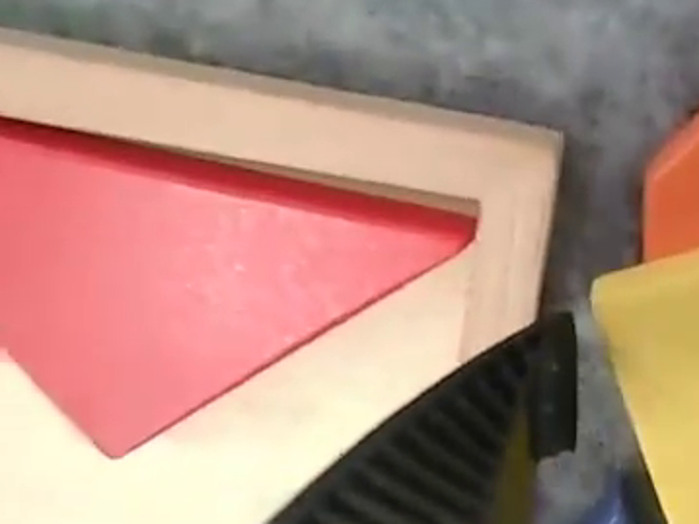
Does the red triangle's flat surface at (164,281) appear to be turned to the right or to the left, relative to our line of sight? To the left
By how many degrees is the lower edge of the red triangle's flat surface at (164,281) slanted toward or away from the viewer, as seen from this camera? 25 degrees away from the viewer
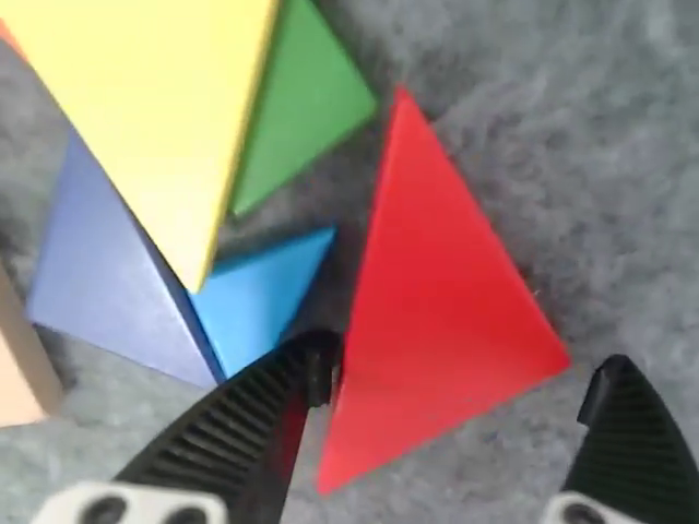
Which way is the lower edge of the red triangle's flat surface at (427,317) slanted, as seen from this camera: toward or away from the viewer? Away from the viewer
